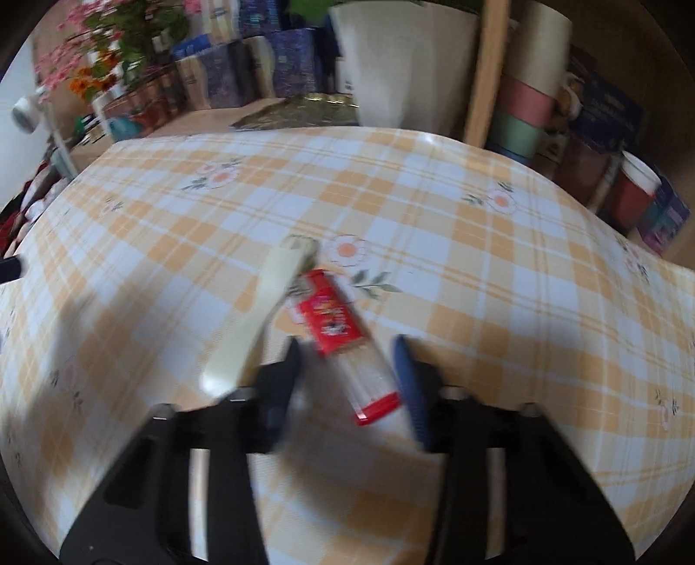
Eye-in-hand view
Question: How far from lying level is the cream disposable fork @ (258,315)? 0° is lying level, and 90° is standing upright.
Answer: 0 degrees.

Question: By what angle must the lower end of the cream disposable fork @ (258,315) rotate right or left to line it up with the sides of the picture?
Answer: Turn it right by 28 degrees.

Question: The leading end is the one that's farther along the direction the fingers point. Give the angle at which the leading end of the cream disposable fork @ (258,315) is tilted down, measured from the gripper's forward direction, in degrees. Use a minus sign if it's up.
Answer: -40

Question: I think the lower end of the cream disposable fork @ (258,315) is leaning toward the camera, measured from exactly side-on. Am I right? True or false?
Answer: True.

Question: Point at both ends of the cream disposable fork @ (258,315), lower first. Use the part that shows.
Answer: (216,399) and (304,233)

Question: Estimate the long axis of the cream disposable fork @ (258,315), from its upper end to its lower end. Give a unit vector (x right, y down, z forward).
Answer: [-0.31, 0.78, -0.54]

